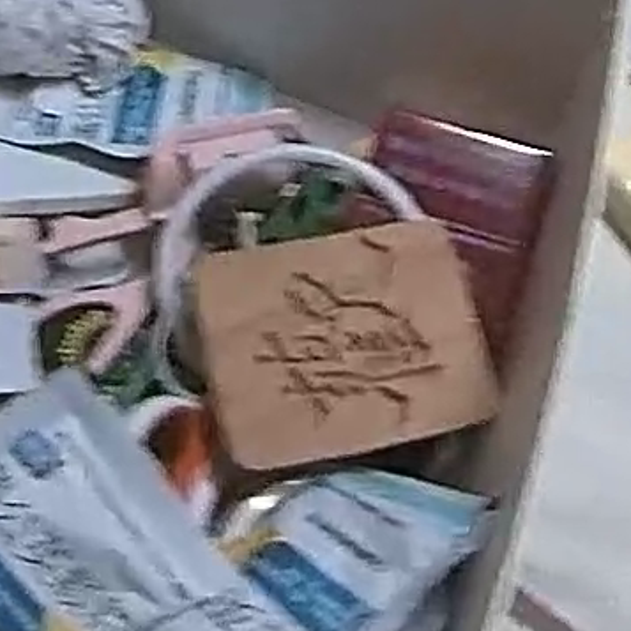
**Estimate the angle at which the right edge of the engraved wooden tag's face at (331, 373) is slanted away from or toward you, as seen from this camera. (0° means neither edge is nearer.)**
away by 7 deg

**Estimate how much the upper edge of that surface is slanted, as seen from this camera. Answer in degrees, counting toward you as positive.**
-9

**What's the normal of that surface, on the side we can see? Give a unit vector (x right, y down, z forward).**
[0.11, -0.21, -0.97]

